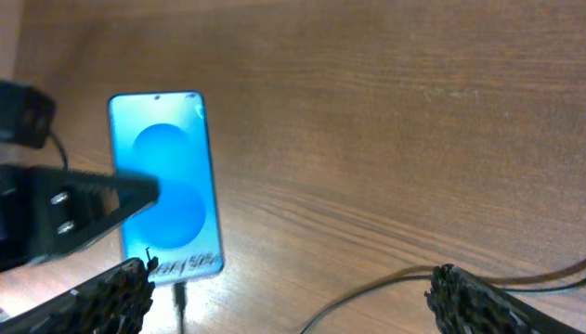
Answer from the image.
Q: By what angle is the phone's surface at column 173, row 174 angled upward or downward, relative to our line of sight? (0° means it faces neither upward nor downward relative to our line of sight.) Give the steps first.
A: Normal (right, down, forward): (0.21, -0.08, -0.97)
Result: 3° upward.
